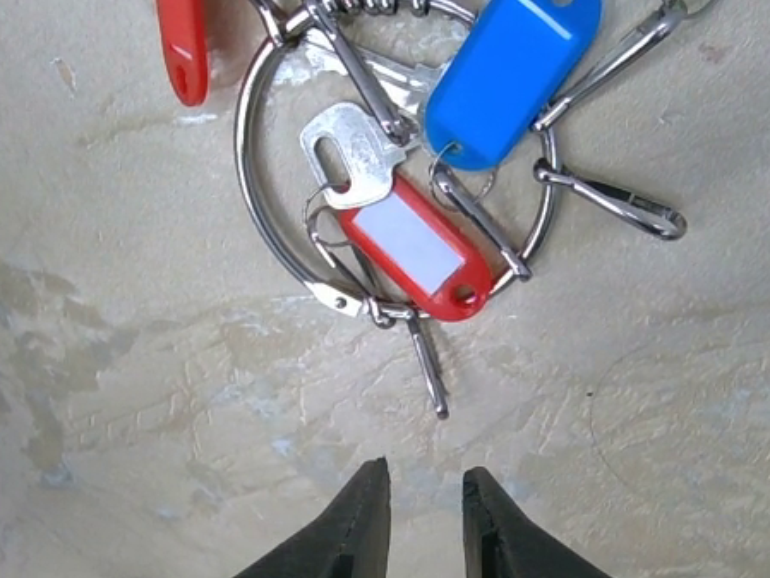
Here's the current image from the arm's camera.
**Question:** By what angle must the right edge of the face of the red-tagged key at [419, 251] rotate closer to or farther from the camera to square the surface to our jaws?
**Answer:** turn it farther from the camera by 12 degrees

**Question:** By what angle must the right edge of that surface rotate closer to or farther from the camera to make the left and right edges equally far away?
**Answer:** turn it farther from the camera by 13 degrees

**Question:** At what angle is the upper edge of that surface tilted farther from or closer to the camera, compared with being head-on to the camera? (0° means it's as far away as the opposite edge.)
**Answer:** closer by 11 degrees

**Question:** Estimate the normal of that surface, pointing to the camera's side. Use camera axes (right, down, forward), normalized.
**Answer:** [-0.27, 0.24, -0.93]

